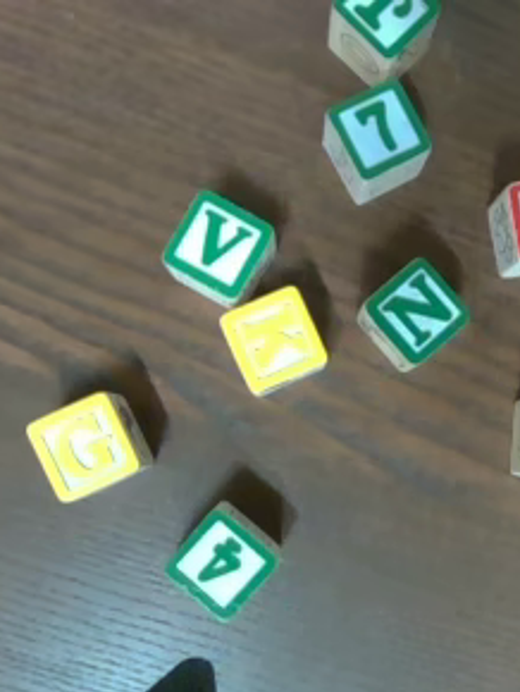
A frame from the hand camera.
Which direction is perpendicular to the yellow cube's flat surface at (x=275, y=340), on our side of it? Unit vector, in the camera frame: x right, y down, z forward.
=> [-0.05, -0.10, -0.99]
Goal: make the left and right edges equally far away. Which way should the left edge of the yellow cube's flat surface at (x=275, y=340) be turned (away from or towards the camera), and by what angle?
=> Turn it 2° towards the camera
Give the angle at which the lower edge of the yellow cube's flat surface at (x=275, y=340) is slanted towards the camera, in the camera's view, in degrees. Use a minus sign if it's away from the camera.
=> 6
